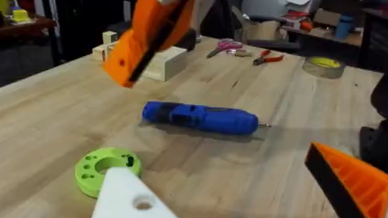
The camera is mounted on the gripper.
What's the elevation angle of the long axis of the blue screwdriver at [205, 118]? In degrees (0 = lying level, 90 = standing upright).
2°
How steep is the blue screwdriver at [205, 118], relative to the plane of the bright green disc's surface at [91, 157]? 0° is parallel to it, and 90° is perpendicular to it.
2°
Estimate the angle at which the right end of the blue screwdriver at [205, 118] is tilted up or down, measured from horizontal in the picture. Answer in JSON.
{"direction": "down", "degrees": 8}
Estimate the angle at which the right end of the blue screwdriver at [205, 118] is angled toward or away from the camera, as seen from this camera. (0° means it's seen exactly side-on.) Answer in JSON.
{"direction": "toward", "degrees": 5}
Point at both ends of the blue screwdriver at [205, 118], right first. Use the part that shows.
[270, 128] and [142, 109]
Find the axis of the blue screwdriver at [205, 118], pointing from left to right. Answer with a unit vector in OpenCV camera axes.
(0.98, 0.14, -0.13)
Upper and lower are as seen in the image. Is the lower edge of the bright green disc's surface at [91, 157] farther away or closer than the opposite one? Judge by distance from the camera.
Closer
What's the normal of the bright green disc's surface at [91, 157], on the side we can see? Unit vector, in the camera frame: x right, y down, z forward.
(0.10, -0.87, -0.49)
